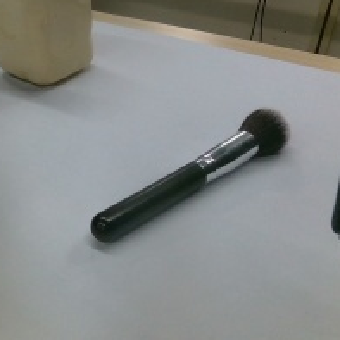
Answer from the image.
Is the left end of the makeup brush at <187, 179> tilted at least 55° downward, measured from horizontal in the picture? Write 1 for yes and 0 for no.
0
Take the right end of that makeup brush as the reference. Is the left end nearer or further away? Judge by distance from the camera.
nearer
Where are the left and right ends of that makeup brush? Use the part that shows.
<93, 234> and <285, 121>
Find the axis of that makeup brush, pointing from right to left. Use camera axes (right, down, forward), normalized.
x=-0.74, y=0.41, z=-0.53
